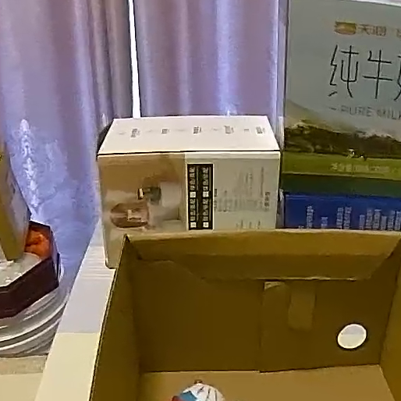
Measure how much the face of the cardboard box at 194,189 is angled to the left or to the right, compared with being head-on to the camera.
0°
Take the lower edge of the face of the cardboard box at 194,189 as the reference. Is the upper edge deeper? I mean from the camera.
No
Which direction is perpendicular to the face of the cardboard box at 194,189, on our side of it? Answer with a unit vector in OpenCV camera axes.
[0.01, 0.36, -0.93]
